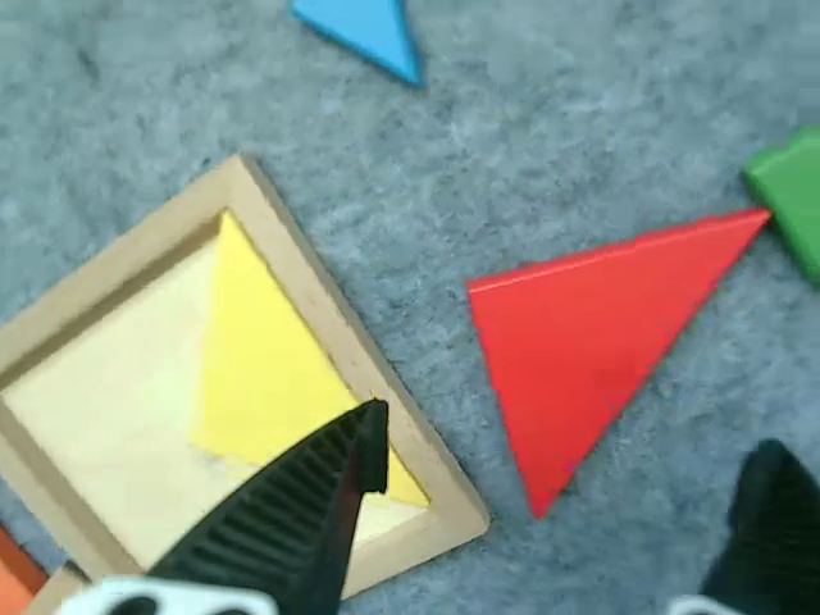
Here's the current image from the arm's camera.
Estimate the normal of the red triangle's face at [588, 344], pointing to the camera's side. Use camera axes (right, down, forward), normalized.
x=-0.18, y=0.28, z=-0.94

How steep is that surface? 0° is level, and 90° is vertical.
1°

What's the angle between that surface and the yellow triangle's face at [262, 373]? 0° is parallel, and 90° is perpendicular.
2°

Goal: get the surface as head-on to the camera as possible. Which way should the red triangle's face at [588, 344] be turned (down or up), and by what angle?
Turn it 20° up

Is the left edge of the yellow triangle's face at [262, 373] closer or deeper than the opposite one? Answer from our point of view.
Deeper

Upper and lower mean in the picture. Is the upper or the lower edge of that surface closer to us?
Upper

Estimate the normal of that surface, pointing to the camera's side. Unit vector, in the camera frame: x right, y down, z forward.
x=-0.15, y=0.27, z=-0.95

